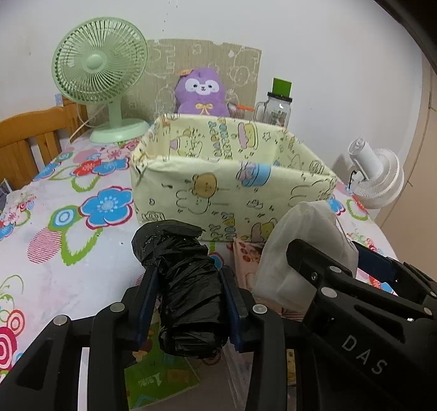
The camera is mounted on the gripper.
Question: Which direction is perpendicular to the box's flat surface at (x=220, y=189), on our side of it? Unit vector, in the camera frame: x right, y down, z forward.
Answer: (0.11, 0.65, -0.75)

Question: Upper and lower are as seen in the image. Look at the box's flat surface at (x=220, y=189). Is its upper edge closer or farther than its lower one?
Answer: closer

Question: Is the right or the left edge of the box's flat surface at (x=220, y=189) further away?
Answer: right

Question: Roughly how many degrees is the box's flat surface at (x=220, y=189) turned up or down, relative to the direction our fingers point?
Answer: 30° down

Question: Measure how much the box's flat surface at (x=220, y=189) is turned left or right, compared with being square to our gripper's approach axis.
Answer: 1° left

